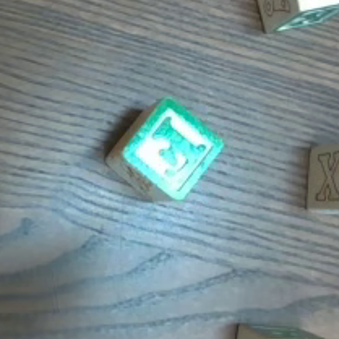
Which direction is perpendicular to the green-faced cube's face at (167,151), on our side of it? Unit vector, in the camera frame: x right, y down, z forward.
(0.28, -0.07, -0.96)
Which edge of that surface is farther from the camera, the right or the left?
Right.
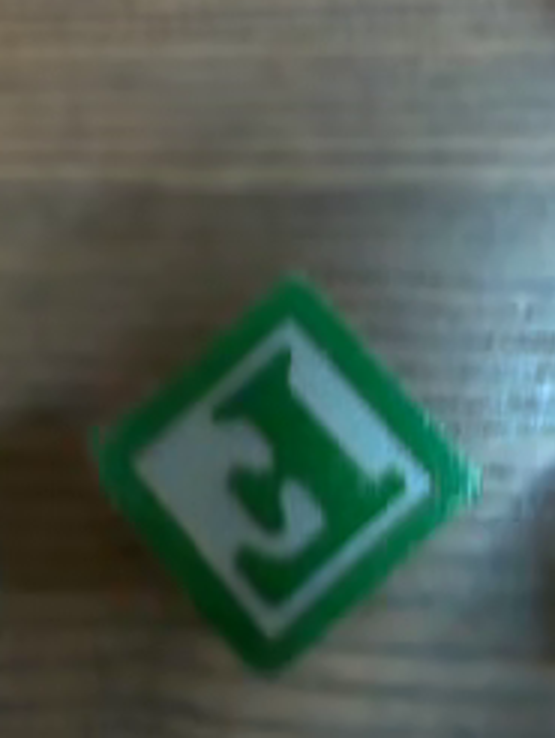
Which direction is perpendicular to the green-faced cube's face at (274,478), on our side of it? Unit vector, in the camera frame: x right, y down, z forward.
(-0.08, -0.05, -1.00)
